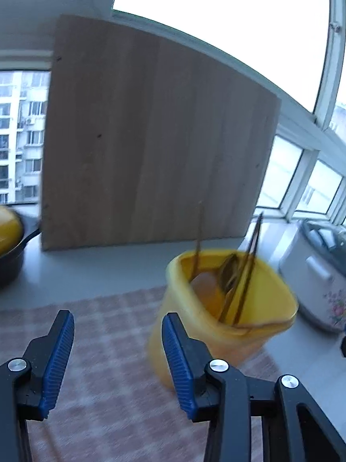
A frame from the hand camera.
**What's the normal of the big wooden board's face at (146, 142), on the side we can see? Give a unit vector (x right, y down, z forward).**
[0.54, 0.44, -0.72]

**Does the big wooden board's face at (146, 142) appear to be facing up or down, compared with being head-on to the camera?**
Down.

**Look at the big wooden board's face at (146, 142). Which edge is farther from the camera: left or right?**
Right.

